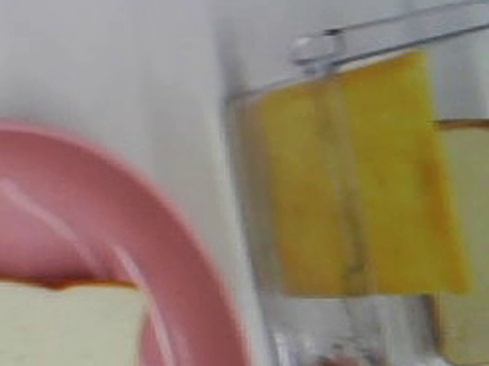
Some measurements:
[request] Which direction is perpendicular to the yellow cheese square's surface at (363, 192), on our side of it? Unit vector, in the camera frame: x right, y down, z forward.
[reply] (-0.70, 0.17, -0.69)
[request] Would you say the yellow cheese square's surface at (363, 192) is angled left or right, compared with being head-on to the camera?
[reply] left
